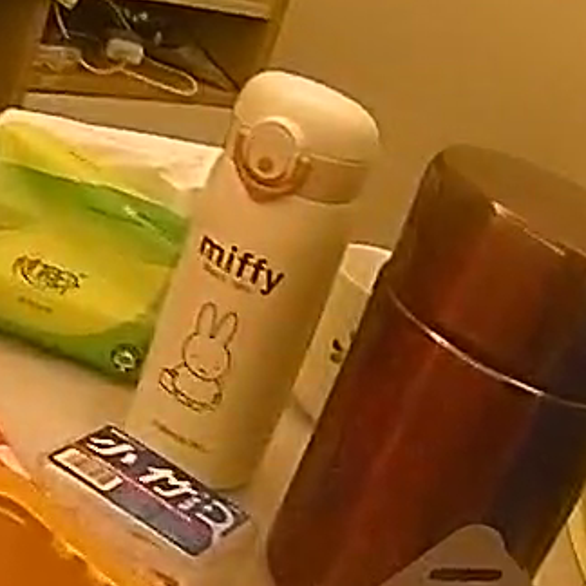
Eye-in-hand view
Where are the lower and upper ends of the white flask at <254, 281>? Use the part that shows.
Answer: <182, 475> and <322, 86>
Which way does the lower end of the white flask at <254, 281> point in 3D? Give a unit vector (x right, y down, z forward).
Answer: (-0.34, 0.87, 0.36)
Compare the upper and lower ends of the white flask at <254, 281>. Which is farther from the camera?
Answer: lower
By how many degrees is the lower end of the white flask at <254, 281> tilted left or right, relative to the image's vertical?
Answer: left by 20°
